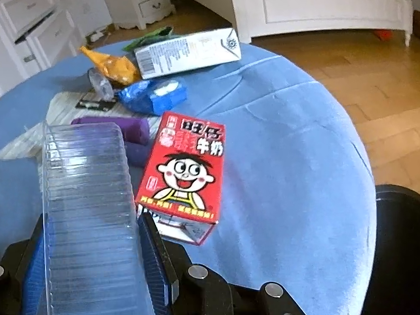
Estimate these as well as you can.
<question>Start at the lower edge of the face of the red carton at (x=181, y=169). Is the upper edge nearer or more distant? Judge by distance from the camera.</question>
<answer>more distant</answer>
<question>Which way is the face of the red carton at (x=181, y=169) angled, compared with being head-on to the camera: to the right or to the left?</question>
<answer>right</answer>
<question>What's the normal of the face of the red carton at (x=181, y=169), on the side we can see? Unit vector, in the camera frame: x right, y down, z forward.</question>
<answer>[0.22, -0.67, -0.71]</answer>
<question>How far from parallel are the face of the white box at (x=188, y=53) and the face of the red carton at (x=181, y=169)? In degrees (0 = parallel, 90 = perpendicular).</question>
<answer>74 degrees</answer>
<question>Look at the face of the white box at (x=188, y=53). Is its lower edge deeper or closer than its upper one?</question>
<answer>deeper</answer>
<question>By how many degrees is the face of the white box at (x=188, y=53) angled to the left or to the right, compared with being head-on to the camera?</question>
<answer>1 degree right</answer>
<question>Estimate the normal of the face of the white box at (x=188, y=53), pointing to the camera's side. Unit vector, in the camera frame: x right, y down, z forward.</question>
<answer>[0.05, 0.52, -0.85]</answer>
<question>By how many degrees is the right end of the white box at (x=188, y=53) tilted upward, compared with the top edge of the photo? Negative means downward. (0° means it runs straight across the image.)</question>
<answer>14</answer>
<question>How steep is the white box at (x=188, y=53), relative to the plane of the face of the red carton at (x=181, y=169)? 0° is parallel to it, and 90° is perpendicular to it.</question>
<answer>22 degrees</answer>
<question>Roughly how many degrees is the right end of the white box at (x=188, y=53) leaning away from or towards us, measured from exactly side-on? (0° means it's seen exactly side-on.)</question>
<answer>1 degree towards</answer>
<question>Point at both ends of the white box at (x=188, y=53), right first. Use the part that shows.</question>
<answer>(x=238, y=41) and (x=138, y=67)</answer>
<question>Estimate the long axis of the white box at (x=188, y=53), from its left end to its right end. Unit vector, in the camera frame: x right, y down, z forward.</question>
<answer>[0.98, -0.18, -0.04]</answer>
